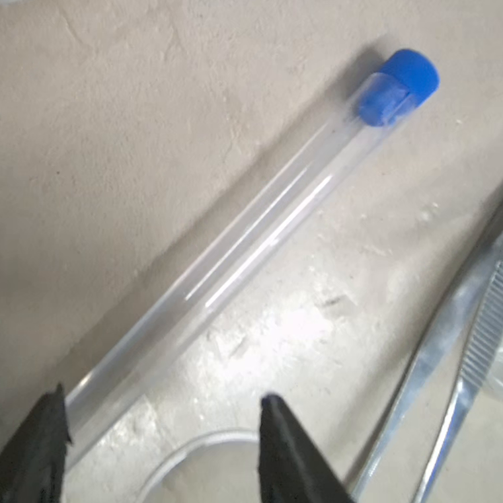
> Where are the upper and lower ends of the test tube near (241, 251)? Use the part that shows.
(424, 56) and (56, 446)
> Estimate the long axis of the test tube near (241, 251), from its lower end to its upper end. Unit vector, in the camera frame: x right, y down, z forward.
x=0.71, y=-0.70, z=0.10
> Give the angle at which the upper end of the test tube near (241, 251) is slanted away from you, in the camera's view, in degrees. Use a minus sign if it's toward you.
6
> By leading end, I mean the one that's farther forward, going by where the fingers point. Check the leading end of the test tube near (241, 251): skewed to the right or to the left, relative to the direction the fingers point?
right
